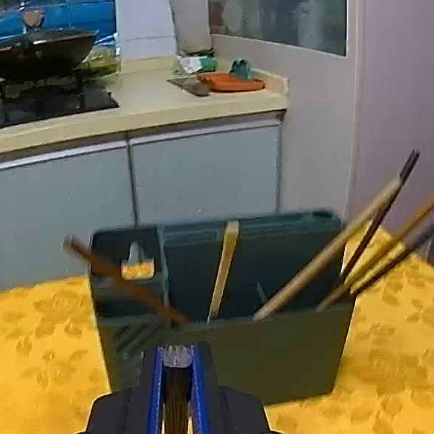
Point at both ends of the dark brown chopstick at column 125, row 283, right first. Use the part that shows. column 186, row 326 and column 65, row 239
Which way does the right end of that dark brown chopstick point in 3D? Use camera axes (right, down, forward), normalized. x=0.47, y=0.53, z=0.70
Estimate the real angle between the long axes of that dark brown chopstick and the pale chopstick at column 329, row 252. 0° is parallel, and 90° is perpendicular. 67°.
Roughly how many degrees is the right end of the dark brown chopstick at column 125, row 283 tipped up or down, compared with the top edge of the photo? 36° down.
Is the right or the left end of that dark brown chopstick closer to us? The left end.
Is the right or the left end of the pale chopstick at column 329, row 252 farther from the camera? The left end.
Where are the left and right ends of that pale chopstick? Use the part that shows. column 256, row 322 and column 399, row 181
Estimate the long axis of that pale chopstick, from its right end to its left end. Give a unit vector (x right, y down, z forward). x=-0.58, y=0.69, z=0.43
